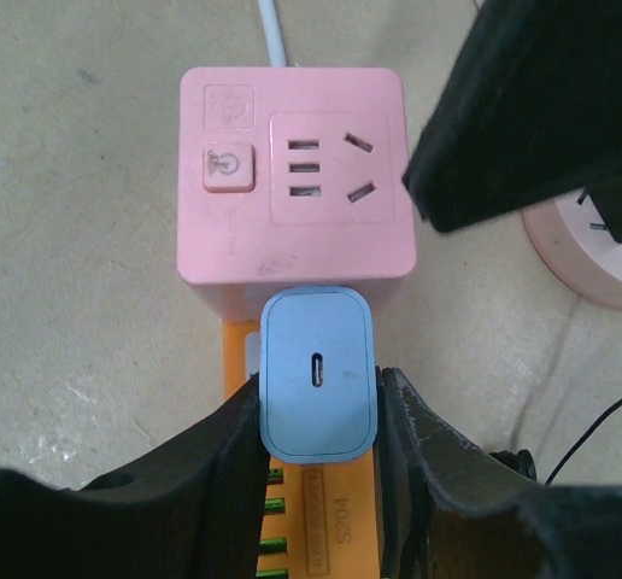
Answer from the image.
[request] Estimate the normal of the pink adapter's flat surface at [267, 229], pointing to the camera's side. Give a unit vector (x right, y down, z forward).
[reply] [-0.01, -0.19, -0.98]
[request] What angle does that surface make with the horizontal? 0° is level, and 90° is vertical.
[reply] 2 degrees
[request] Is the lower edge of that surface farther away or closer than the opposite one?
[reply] closer
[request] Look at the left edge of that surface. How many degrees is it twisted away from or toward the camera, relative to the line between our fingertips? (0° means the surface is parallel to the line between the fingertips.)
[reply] 4 degrees toward the camera
